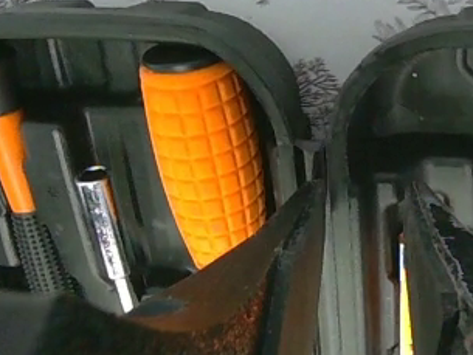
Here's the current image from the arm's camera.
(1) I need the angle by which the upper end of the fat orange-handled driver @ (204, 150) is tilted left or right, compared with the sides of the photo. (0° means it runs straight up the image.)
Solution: left by 14 degrees
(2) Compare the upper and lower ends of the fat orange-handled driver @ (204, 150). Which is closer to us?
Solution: upper
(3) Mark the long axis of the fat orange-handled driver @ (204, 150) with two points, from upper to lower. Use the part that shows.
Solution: (177, 41) and (231, 258)
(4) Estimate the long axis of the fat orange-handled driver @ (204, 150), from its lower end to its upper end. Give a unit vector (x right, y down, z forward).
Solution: x=-0.21, y=-0.87, z=-0.44
